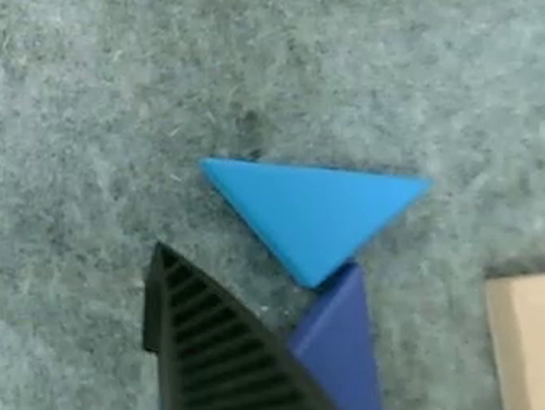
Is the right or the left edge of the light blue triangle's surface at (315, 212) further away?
The right edge
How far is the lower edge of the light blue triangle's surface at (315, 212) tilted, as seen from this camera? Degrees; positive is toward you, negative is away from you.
7
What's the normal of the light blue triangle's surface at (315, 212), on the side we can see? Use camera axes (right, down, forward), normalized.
x=0.29, y=-0.12, z=-0.95
